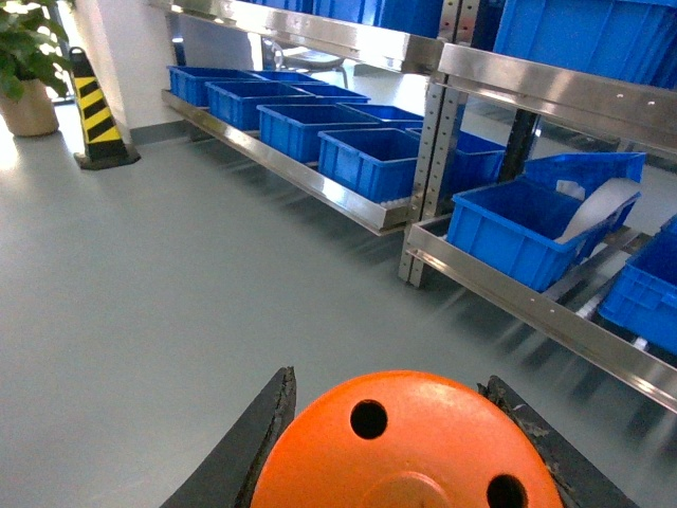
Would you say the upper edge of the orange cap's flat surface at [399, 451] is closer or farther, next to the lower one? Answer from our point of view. Farther.
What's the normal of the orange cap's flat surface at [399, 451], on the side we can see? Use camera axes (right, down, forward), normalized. [-0.05, -0.63, -0.78]
